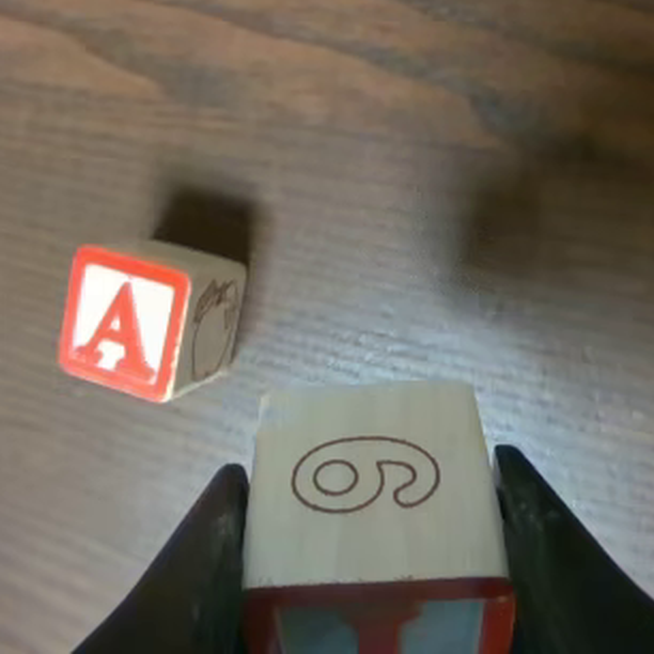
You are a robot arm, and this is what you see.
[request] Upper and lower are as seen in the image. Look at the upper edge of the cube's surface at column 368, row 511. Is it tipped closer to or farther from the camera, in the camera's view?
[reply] Farther.
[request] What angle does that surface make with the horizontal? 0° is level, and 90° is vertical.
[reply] 59°.
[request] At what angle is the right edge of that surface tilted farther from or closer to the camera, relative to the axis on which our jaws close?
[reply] 4° closer.
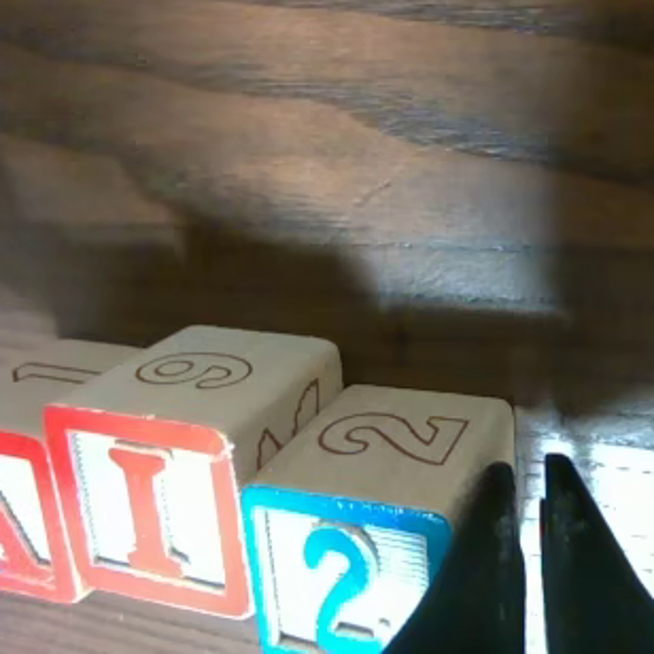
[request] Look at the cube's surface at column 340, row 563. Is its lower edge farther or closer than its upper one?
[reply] Farther.
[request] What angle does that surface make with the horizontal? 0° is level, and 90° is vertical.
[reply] 2°.
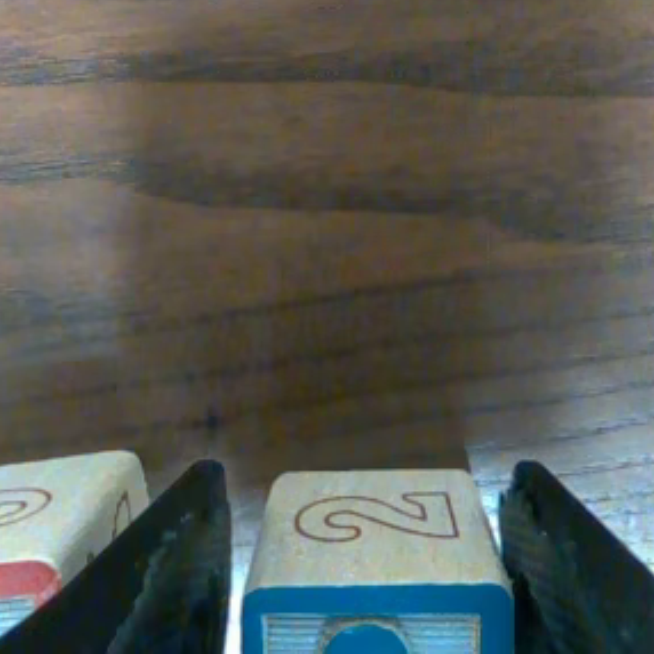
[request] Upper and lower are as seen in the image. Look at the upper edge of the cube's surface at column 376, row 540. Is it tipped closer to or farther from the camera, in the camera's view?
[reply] Farther.
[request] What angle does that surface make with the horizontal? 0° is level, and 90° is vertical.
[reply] 88°.
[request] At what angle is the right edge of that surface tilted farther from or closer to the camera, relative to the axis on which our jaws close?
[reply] 2° closer.
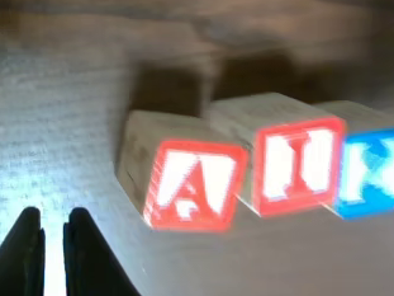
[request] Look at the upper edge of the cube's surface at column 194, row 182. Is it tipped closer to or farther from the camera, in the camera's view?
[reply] Closer.
